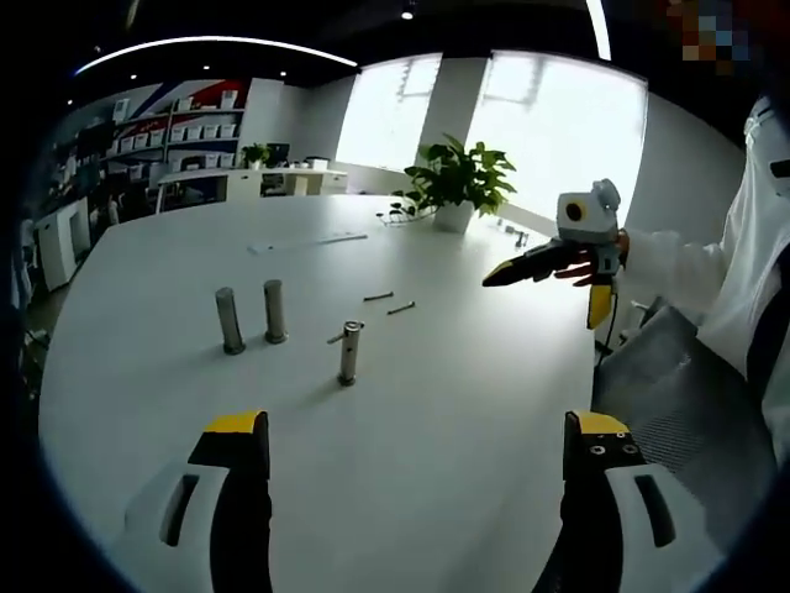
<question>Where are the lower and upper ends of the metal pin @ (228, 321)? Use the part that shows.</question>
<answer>(236, 354) and (223, 287)</answer>
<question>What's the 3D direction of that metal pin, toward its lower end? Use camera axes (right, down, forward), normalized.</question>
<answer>x=-0.16, y=0.88, z=0.45</answer>
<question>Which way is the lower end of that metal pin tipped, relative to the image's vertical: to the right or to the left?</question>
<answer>To the right.</answer>
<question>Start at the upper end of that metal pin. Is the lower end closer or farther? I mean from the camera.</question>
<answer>Farther.</answer>
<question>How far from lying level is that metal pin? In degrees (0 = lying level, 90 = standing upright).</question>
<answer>88 deg.</answer>
